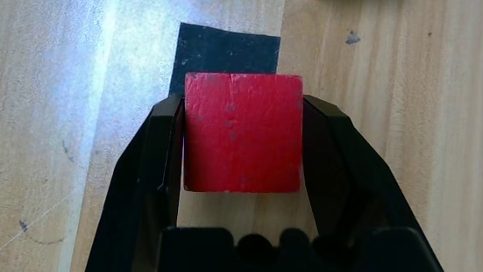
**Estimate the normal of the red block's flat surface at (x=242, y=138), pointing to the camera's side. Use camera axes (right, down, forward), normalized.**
[0.10, 0.07, -0.99]

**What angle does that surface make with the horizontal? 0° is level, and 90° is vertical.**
4 deg

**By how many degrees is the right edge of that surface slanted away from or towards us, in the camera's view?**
away by 6 deg

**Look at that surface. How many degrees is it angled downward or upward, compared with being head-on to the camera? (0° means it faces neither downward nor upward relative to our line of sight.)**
down by 4 deg

